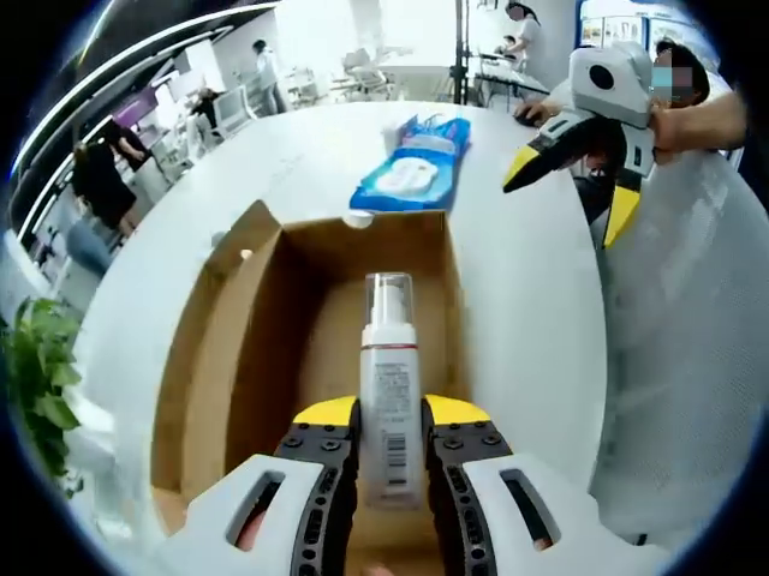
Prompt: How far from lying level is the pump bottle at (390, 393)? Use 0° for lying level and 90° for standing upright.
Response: 3 degrees.

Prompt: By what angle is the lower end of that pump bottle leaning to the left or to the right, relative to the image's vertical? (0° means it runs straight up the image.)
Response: 0 degrees.

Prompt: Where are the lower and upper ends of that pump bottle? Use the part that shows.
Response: (391, 510) and (390, 273)

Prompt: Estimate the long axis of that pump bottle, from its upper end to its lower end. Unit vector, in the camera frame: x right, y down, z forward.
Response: (-0.01, 0.87, -0.50)

